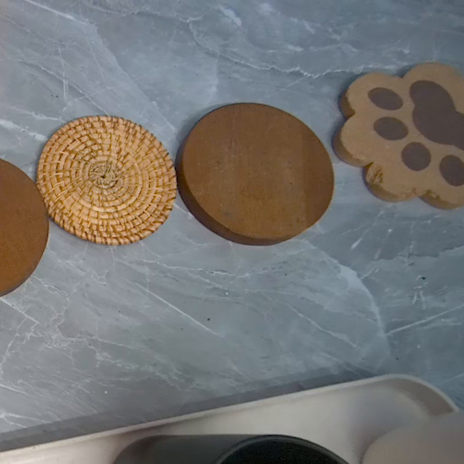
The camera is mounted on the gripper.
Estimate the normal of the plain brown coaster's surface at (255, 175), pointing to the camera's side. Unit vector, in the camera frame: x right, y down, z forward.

(0.52, -0.44, -0.73)

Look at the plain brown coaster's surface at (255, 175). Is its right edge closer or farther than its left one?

Farther.

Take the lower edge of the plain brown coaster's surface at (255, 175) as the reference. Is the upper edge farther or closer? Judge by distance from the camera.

Farther.

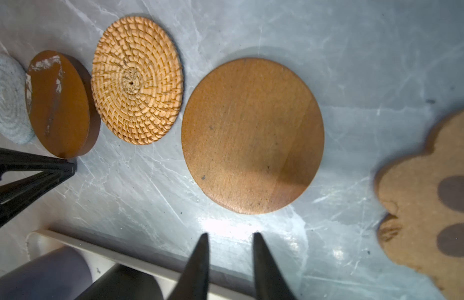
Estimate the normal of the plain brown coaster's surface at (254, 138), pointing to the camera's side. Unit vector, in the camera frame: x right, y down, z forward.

(-0.31, 0.19, -0.93)

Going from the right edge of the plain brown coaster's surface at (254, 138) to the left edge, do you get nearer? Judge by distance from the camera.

No.

